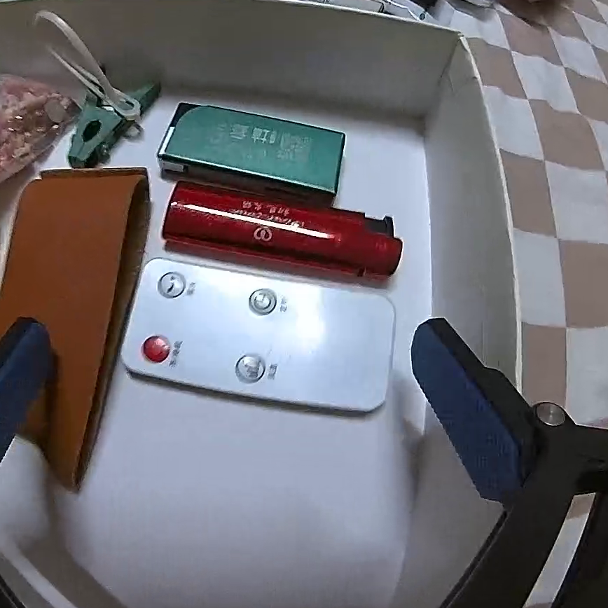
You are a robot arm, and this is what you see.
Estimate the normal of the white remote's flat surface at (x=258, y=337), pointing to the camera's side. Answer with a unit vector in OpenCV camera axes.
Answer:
x=0.12, y=-0.24, z=-0.96
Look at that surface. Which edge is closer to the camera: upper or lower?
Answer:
the lower edge
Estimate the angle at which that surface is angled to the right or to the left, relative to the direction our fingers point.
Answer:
3 degrees to the left
